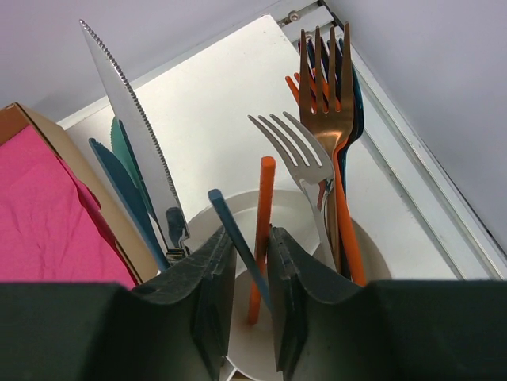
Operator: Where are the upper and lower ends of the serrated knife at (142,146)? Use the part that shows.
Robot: (90,18) and (187,254)
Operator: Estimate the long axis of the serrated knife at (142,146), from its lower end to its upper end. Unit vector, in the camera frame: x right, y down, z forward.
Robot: x=-0.16, y=-0.80, z=-0.57
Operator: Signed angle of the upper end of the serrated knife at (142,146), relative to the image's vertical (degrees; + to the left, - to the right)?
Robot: 22
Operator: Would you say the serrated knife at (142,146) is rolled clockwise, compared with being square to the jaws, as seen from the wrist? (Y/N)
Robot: N
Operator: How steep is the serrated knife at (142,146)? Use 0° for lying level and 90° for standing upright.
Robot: 45 degrees
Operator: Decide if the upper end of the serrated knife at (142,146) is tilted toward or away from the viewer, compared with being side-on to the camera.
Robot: toward
